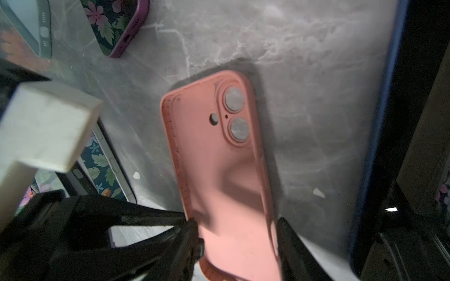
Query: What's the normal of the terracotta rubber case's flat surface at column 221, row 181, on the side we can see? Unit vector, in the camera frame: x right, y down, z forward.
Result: x=-0.51, y=0.24, z=-0.83
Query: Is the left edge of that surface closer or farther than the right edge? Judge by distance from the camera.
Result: Farther.
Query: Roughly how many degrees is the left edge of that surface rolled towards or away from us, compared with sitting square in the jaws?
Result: 28° away.
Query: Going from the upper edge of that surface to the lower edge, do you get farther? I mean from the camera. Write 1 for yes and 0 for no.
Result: 1
